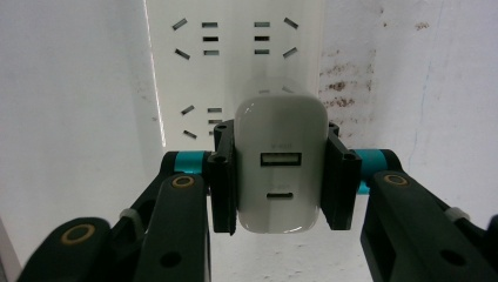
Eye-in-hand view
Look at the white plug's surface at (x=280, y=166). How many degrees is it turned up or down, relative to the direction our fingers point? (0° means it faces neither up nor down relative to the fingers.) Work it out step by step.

Normal (right, down, forward): x=0.01, y=0.28, z=-0.96
Fingers: x=-0.01, y=-0.30, z=0.96
Result: Up by 1°.

